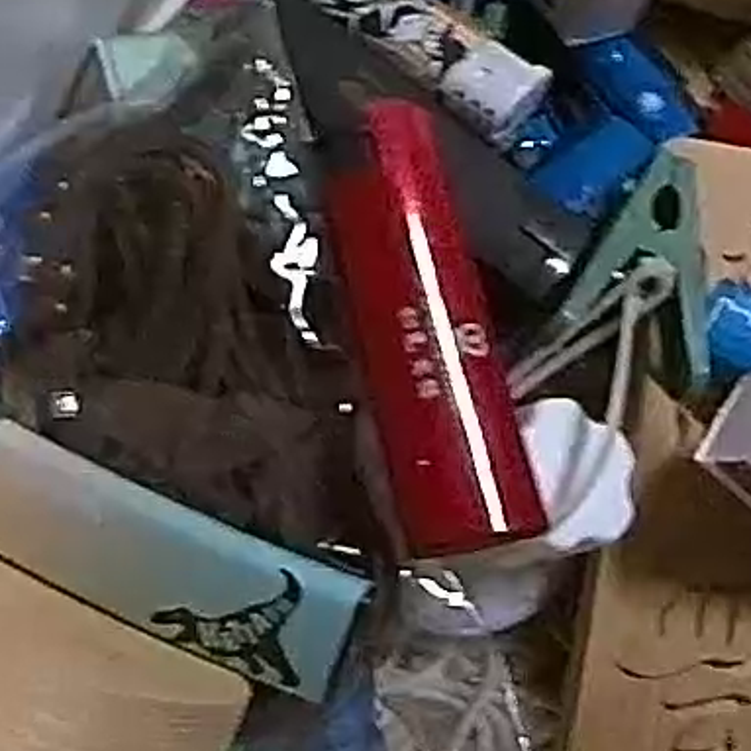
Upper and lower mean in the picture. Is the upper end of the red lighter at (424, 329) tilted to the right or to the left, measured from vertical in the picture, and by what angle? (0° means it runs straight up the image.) Left by 15 degrees
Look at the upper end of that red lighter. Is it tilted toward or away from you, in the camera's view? Away
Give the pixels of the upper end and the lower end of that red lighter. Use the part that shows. (366, 103) and (485, 550)
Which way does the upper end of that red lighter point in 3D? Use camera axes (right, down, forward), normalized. [-0.21, -0.95, 0.23]
